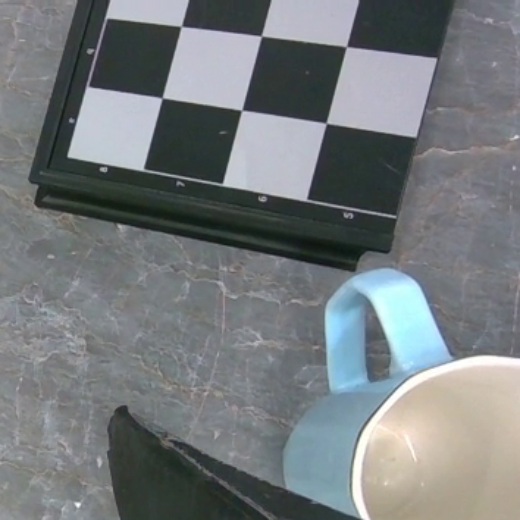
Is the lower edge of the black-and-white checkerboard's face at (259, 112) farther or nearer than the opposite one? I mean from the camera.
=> Nearer.
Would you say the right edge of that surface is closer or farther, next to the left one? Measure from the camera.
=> Farther.
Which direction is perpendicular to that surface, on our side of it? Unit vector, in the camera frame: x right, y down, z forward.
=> x=0.23, y=-0.23, z=-0.94
